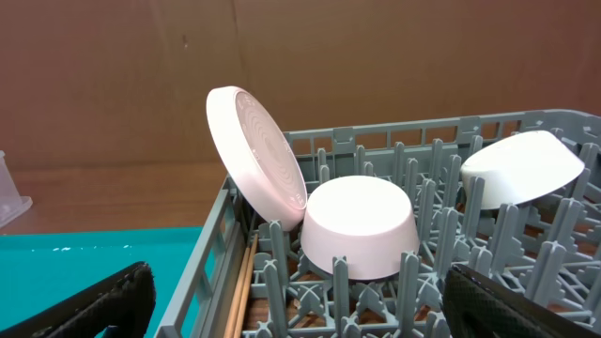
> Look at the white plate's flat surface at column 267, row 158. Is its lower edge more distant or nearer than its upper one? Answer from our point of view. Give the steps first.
Normal (right, down, forward): x=0.87, y=-0.44, z=-0.23
Result: Nearer.
